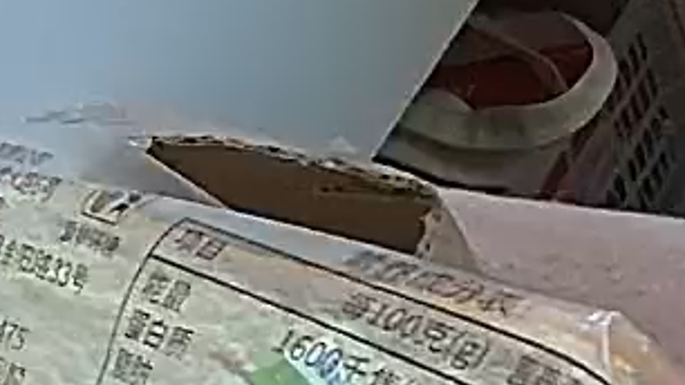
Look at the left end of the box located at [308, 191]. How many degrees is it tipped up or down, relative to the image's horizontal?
15 degrees up.
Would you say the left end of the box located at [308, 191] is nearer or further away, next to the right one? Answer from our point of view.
Further away.
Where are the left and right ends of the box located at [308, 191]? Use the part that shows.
[142, 147] and [474, 235]
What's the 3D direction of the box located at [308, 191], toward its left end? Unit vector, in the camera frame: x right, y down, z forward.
(-0.74, -0.19, 0.65)
